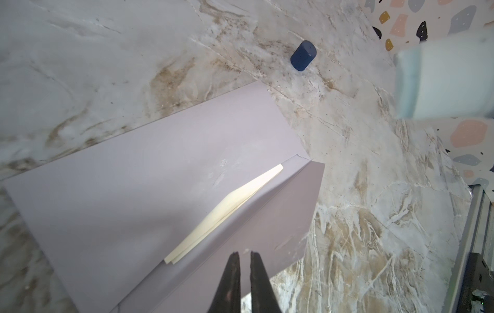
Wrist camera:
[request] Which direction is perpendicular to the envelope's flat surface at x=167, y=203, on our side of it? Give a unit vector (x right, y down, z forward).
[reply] x=0.41, y=-0.32, z=-0.86
